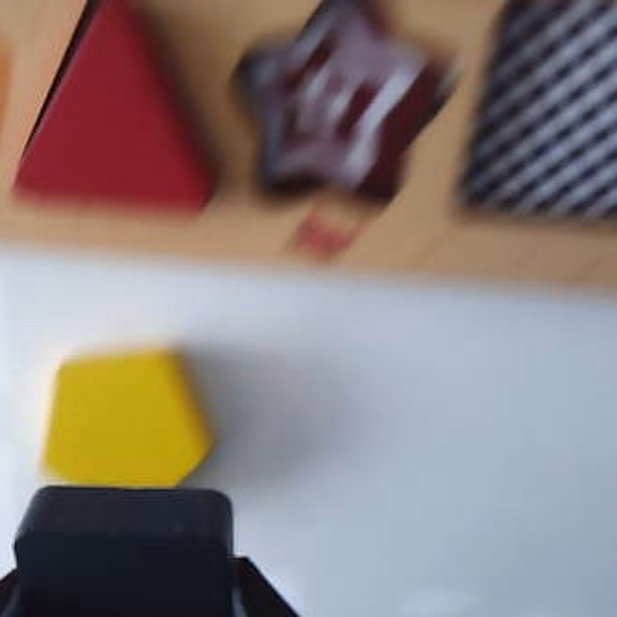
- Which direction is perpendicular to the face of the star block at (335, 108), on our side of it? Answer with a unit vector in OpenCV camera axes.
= [0.02, 0.44, -0.90]
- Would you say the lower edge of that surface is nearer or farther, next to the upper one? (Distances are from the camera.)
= Farther
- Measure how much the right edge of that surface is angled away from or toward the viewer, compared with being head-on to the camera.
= Away by 3°
